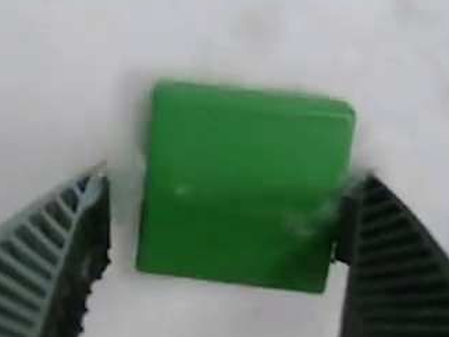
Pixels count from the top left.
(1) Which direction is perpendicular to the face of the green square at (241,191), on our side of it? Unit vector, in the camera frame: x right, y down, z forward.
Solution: x=0.03, y=0.33, z=-0.94
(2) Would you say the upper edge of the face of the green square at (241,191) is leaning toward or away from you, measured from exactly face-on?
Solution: toward me
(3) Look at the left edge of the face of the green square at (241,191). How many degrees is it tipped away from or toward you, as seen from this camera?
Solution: 3° toward me
